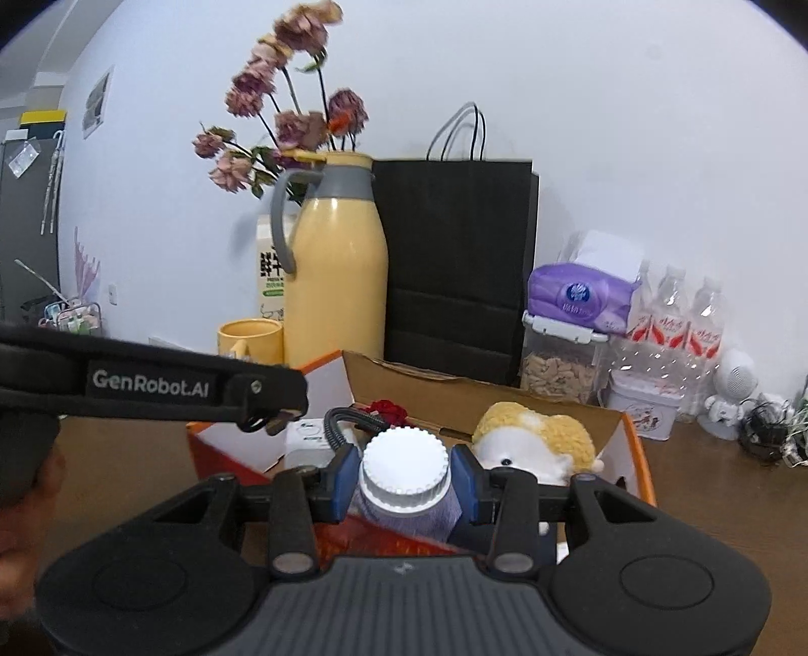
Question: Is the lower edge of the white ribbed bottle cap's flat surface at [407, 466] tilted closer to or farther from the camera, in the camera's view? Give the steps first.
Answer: Normal (right, down, forward): (-0.05, -0.82, -0.56)
Result: closer to the camera

